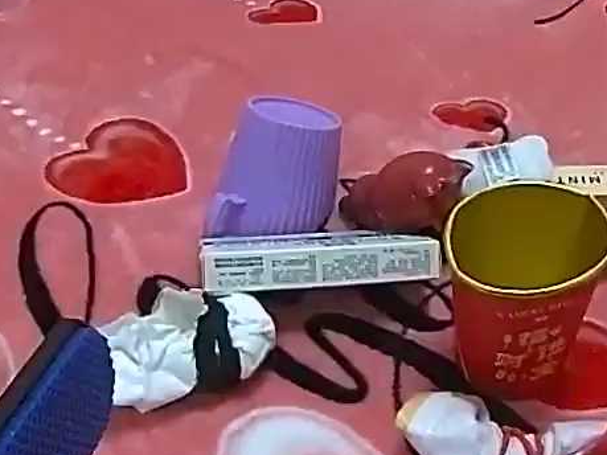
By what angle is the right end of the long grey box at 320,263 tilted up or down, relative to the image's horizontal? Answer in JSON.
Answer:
{"direction": "up", "degrees": 2}
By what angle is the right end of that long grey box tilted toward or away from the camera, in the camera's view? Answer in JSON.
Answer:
{"direction": "away", "degrees": 8}
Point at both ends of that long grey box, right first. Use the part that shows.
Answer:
441,257 and 200,266
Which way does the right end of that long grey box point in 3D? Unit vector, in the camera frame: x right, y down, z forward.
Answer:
x=0.99, y=-0.03, z=0.11
